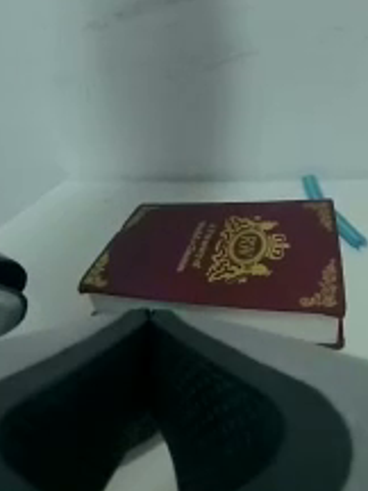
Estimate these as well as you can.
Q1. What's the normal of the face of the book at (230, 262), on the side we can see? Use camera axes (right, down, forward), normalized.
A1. [-0.19, -0.79, -0.58]

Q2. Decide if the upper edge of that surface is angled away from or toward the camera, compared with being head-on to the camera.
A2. Away.

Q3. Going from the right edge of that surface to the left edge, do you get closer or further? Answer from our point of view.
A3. Further.

